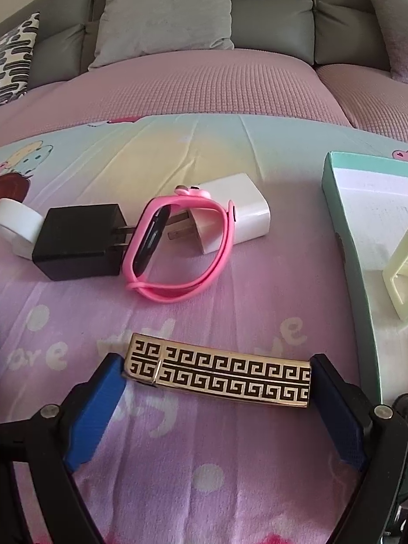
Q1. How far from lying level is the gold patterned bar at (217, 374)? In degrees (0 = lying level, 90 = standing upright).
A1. 3°.

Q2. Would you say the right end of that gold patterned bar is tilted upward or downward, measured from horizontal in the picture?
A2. Down.

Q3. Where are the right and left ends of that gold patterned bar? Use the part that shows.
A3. (310, 387) and (126, 353)

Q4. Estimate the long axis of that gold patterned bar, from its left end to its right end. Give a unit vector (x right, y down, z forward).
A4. (0.98, 0.15, -0.15)

